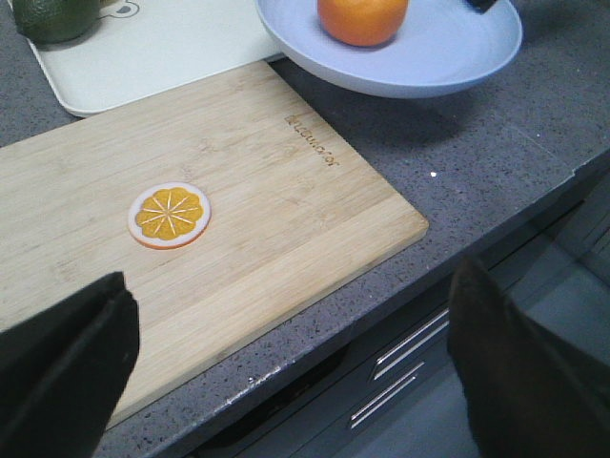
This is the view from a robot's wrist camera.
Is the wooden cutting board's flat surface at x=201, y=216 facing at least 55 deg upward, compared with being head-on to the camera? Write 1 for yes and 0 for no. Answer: 0
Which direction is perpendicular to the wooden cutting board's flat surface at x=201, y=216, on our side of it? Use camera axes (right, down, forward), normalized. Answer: [0.05, -0.58, -0.81]
